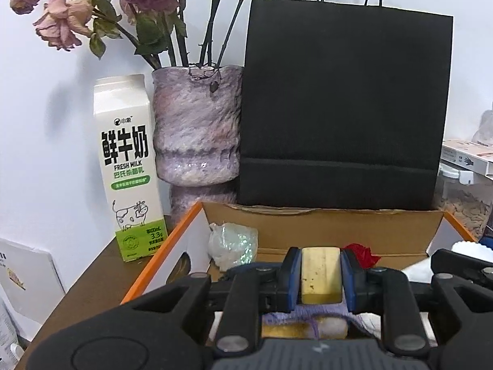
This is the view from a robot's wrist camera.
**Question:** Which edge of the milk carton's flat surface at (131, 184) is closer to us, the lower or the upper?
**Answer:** The upper edge.

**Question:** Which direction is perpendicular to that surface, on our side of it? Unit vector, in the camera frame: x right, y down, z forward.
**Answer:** (0.44, 0.29, -0.85)

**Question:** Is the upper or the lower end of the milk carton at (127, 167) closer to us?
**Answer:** The upper end.

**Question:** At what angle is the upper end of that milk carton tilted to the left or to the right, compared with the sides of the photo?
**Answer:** To the left by 9 degrees.

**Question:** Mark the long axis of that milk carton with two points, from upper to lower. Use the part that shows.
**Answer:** (118, 76) and (147, 256)

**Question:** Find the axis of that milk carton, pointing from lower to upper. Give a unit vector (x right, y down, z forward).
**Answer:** (-0.07, -0.94, -0.32)

